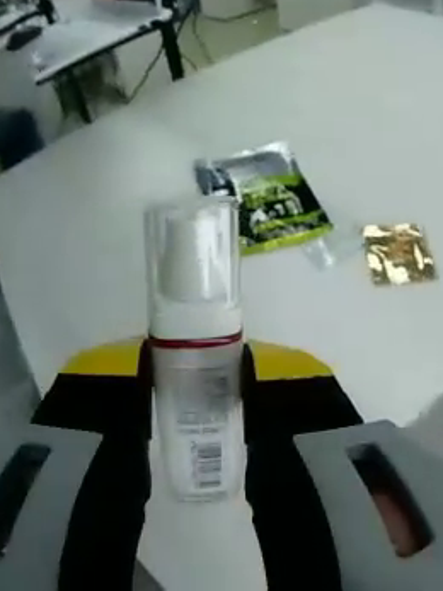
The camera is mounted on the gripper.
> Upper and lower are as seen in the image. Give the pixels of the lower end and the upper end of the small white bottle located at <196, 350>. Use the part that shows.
<204, 499> and <190, 198>
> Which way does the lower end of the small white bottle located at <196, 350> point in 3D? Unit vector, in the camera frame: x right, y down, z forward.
x=0.03, y=0.96, z=0.28
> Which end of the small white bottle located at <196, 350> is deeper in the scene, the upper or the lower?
the lower end
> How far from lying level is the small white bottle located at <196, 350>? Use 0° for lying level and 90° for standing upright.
48 degrees
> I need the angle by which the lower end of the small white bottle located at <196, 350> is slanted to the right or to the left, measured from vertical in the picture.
3 degrees to the right
